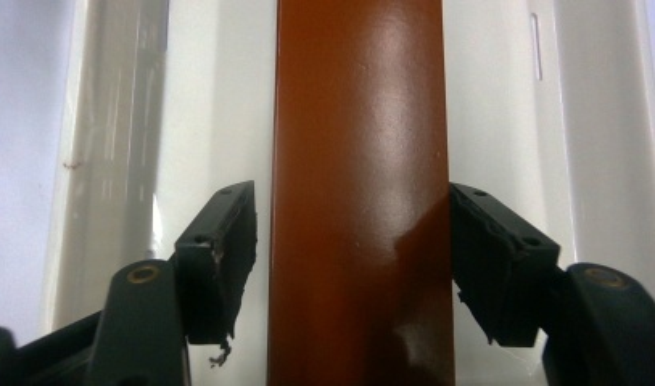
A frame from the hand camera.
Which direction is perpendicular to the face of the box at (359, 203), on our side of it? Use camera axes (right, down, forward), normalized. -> [0.10, -0.10, -0.99]
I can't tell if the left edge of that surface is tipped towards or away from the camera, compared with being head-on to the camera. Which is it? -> towards
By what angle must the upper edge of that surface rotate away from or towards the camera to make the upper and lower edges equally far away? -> turn it towards the camera by 4 degrees
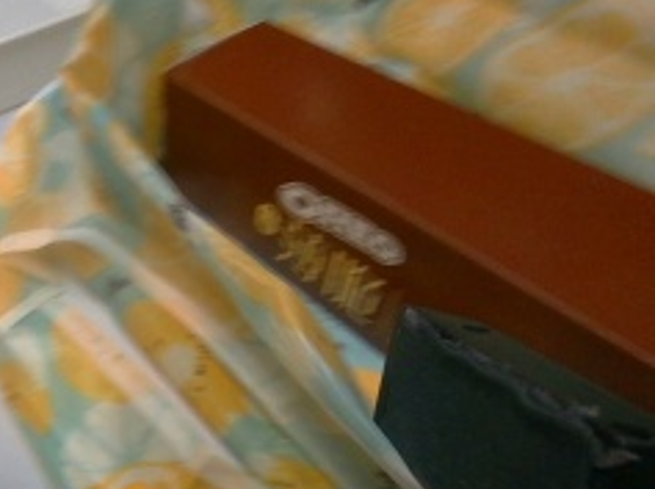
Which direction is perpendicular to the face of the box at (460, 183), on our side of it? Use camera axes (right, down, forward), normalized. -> [0.18, -0.70, -0.70]
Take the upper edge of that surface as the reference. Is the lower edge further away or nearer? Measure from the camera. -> nearer
